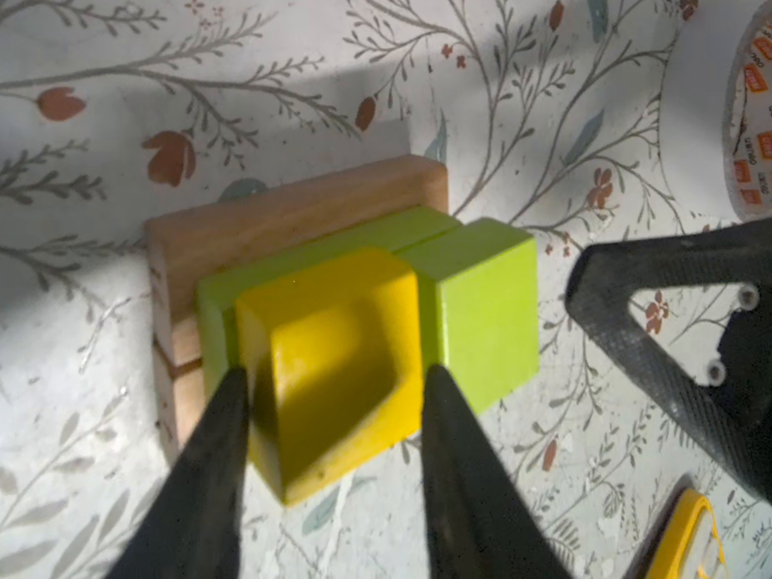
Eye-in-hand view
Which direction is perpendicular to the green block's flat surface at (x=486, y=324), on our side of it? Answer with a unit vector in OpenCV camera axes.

[0.64, 0.30, -0.71]

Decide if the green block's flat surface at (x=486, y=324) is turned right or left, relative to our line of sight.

right

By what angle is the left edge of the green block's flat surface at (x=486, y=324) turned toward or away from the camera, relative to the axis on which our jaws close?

toward by 34 deg

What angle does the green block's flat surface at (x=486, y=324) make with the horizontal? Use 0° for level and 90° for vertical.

2 deg

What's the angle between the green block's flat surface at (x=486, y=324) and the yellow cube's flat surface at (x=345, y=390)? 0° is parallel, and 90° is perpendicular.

2 deg

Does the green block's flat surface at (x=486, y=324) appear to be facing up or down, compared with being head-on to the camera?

down

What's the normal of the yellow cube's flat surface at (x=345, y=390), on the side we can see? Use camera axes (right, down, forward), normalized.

[0.62, 0.30, -0.73]

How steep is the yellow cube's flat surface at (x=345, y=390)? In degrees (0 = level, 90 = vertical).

2 deg

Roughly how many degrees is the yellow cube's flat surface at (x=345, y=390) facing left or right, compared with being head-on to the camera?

right by 38 deg

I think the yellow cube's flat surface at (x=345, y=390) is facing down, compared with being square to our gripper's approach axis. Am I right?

no

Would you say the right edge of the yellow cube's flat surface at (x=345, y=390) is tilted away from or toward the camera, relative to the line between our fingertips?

away

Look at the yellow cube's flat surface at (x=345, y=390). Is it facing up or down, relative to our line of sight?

down

